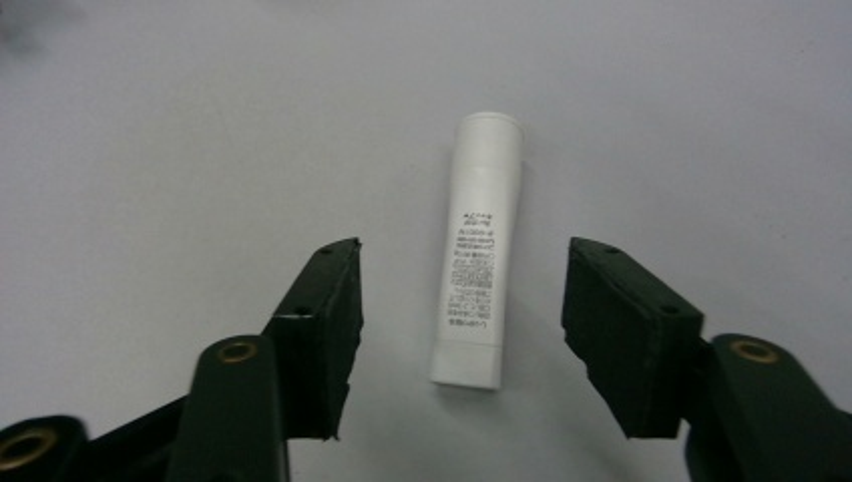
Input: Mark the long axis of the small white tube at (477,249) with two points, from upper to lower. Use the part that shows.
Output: (494,113) and (459,386)
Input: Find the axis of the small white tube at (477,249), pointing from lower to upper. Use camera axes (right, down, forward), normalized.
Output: x=0.15, y=-0.94, z=0.31
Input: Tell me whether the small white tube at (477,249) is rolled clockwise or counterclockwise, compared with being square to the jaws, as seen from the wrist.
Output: Clockwise.
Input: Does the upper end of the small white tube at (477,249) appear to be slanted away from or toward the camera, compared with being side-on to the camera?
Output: Away.
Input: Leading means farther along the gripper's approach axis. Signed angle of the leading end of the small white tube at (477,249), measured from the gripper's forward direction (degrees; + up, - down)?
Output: 54
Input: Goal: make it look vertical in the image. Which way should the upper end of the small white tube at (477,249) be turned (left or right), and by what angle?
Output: Turn it left by 7°.
